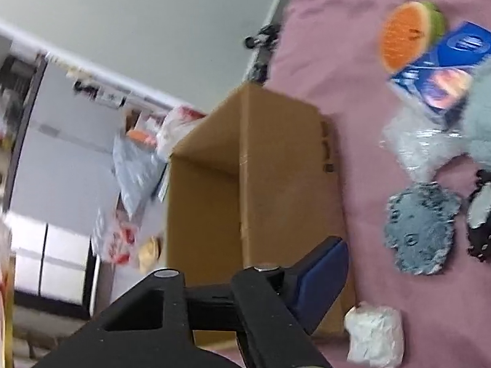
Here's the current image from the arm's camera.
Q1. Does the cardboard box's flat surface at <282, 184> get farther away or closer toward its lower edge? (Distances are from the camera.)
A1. Closer

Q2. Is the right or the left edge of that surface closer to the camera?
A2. The left edge

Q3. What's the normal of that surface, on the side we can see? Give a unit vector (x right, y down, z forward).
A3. [0.48, -0.37, -0.80]

